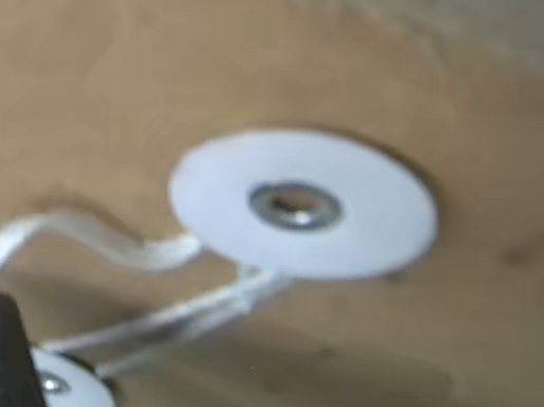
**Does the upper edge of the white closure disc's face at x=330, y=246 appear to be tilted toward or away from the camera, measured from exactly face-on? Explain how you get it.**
Normal (right, down, forward): (-0.01, 0.82, -0.57)
Result: Toward the camera.

